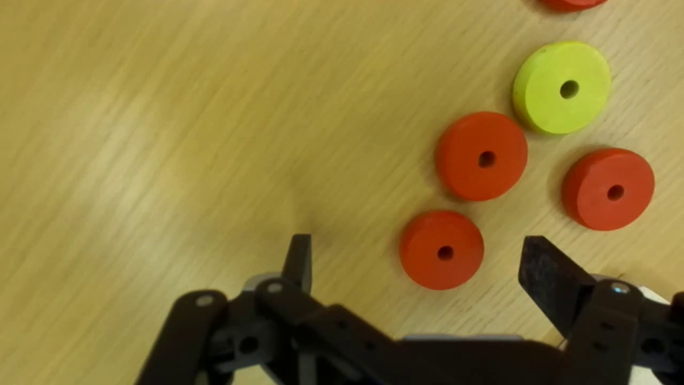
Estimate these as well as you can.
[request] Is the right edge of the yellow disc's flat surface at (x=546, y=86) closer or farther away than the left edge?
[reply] farther away
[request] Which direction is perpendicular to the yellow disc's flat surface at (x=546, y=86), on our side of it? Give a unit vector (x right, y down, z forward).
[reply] (0.09, 0.31, -0.95)
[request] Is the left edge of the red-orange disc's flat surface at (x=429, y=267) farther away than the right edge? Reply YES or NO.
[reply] NO
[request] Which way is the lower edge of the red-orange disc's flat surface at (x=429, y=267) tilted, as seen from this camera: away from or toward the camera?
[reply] away from the camera
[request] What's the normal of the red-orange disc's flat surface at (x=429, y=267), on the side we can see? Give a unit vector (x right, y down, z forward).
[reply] (0.09, 0.32, -0.94)
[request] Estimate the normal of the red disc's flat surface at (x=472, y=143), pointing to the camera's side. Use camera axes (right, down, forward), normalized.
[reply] (0.08, 0.34, -0.94)
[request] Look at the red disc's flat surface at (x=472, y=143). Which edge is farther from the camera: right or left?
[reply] the right edge
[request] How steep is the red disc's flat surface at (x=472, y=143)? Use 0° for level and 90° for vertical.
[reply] 1°
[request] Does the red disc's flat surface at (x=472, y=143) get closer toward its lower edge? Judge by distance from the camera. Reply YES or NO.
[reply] NO
